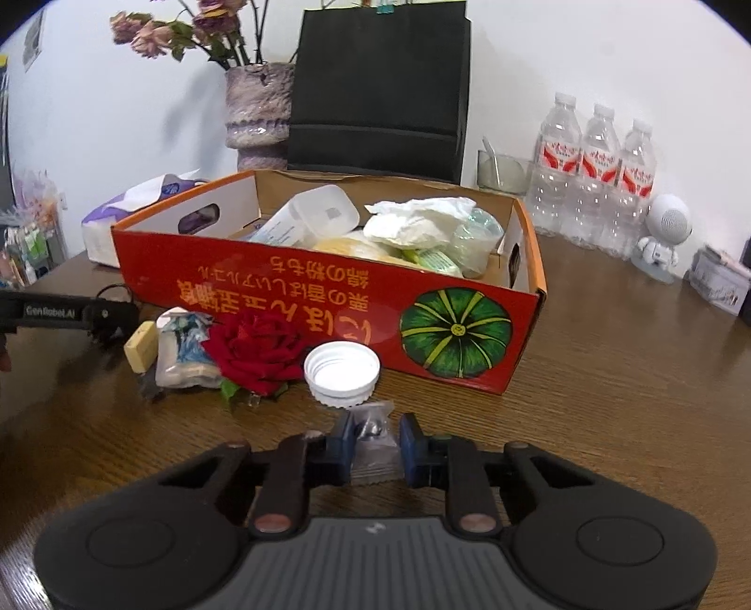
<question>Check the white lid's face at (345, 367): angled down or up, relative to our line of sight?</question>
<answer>up</answer>
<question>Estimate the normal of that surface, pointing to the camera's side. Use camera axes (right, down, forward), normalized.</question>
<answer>(0.03, -0.81, -0.58)</answer>
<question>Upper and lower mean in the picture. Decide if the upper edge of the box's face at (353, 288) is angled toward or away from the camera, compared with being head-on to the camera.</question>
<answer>toward</answer>
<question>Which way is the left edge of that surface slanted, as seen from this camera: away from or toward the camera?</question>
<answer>away</answer>
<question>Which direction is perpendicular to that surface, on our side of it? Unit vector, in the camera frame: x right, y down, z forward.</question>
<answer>(-0.31, 0.51, -0.80)</answer>
